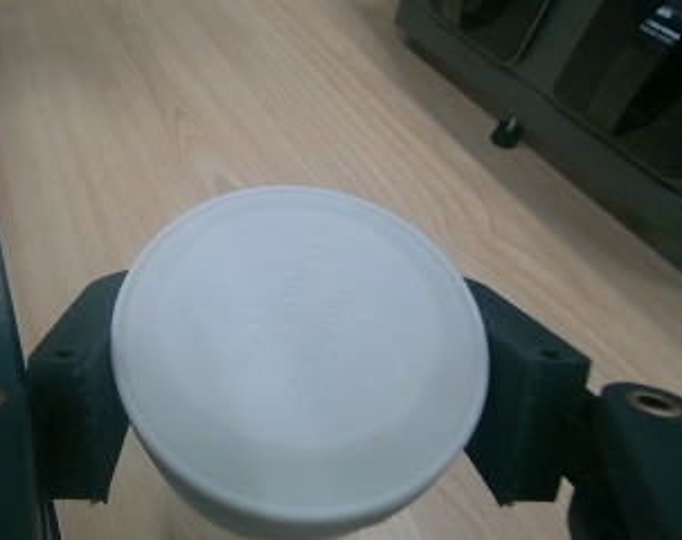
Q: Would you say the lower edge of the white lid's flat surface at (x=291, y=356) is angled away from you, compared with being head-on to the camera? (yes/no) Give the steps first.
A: Normal (right, down, forward): [0.16, -0.59, -0.79]
Result: No.
